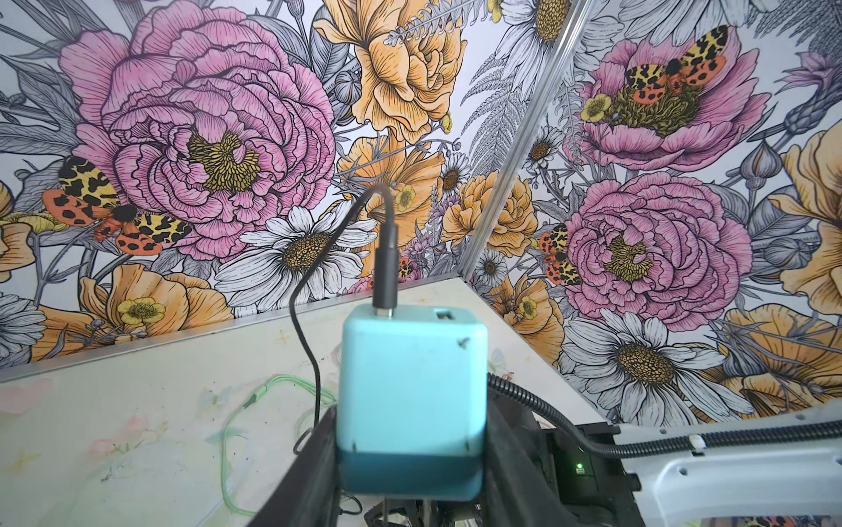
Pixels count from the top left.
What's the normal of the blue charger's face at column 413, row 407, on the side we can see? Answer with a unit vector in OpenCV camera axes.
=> x=0.03, y=0.04, z=-1.00
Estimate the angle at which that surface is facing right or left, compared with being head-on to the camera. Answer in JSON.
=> {"direction": "none", "degrees": 0}
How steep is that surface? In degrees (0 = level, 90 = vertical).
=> 61 degrees
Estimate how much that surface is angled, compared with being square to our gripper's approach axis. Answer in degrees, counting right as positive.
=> -1
